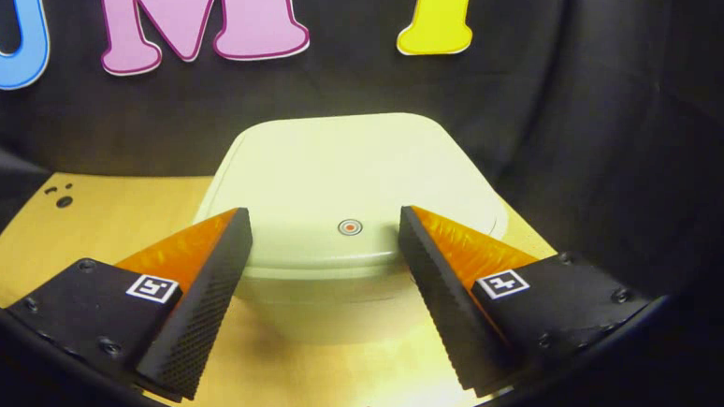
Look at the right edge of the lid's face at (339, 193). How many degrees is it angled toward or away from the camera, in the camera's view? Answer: 0°
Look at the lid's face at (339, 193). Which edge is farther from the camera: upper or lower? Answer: upper
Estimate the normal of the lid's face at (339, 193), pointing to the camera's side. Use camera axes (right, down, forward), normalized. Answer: [0.04, -0.70, -0.71]
